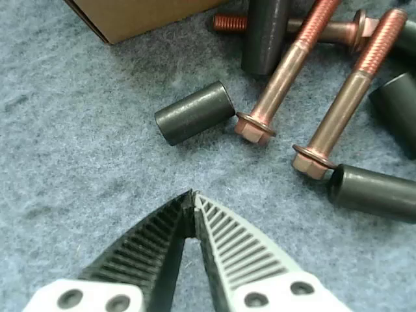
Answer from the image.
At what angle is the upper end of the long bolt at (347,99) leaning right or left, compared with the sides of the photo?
Right by 31 deg.

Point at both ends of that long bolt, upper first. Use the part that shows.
(399,9) and (303,173)

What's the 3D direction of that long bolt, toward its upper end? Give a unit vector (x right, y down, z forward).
x=0.48, y=-0.87, z=-0.11

